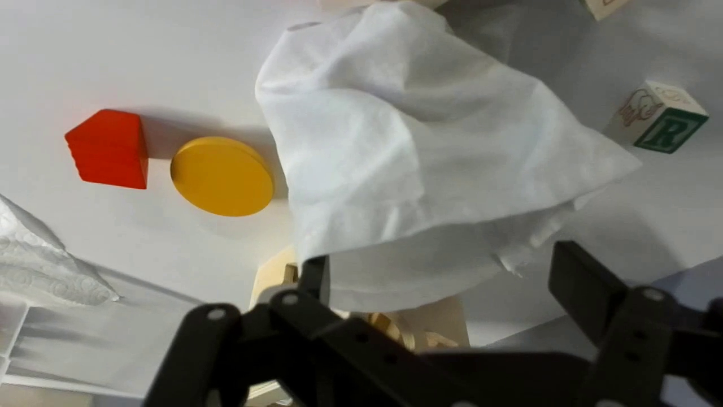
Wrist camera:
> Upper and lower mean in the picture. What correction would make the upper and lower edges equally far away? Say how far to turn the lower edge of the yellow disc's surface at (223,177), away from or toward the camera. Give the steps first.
Normal (right, down, forward): x=0.04, y=0.69, z=-0.73
Result: turn it 41 degrees toward the camera
